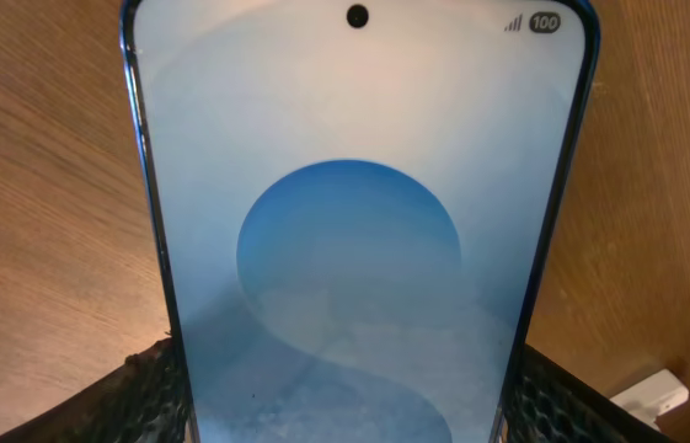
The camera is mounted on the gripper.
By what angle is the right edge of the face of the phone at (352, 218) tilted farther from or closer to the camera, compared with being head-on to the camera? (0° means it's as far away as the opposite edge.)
Closer by 1°
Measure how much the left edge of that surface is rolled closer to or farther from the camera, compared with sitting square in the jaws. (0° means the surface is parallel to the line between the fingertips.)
Farther by 1°
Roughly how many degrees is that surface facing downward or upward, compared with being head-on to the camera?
Down by 20°
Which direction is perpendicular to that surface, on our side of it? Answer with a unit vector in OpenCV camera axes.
(-0.04, 0.35, -0.94)
